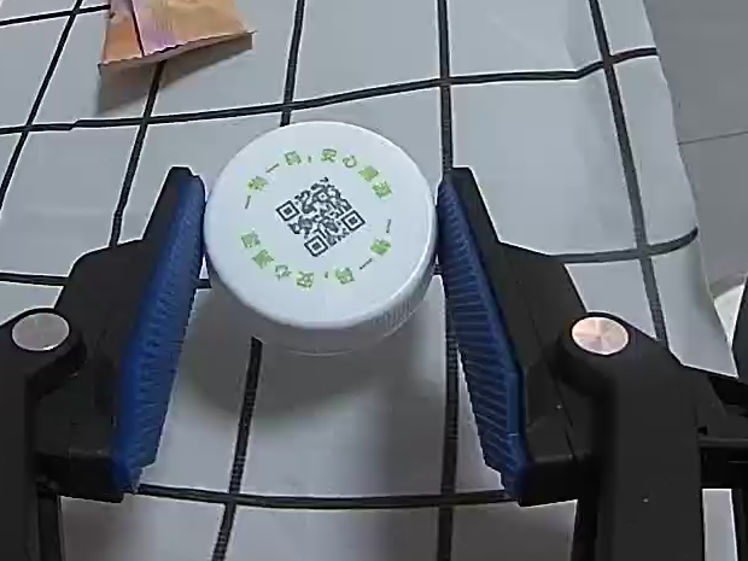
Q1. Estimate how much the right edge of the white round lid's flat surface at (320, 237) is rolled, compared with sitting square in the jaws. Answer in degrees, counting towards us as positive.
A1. 2

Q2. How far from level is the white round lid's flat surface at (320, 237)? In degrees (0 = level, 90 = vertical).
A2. 15°

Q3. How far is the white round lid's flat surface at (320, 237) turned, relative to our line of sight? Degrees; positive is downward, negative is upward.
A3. -21

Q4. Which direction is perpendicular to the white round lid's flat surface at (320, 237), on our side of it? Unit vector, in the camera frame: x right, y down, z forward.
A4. (0.04, -0.31, -0.95)

